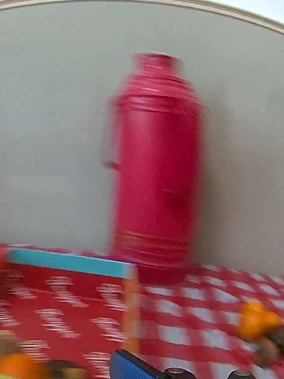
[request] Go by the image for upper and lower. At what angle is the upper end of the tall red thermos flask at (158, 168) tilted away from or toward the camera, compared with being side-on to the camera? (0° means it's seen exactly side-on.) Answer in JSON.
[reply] {"direction": "toward", "degrees": 2}
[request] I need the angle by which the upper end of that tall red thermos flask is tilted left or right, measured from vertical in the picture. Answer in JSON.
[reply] {"direction": "right", "degrees": 3}
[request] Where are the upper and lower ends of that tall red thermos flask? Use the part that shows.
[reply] (156, 53) and (146, 284)
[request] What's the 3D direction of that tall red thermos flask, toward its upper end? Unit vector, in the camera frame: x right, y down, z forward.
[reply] (0.09, -0.99, -0.10)
